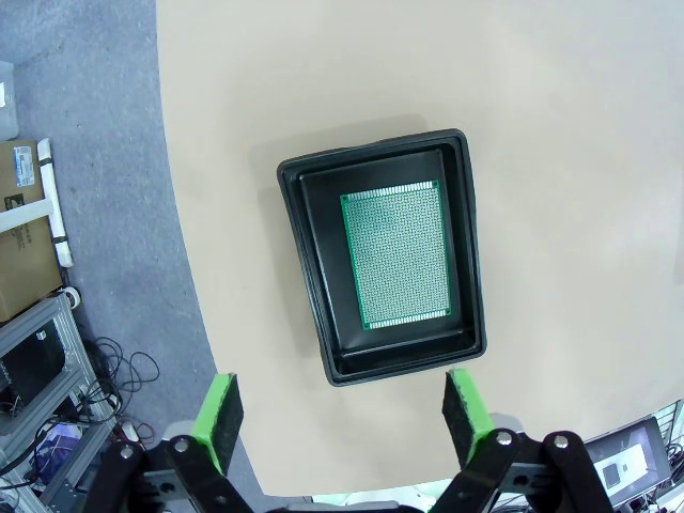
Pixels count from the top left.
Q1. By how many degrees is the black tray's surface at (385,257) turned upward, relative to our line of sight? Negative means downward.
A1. -18

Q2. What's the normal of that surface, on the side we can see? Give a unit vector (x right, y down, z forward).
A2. x=0.01, y=0.30, z=-0.95

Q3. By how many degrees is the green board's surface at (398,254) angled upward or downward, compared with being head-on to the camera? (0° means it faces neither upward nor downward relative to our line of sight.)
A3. 17 degrees downward

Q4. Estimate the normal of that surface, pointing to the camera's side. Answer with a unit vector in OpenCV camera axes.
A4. x=0.01, y=0.30, z=-0.95

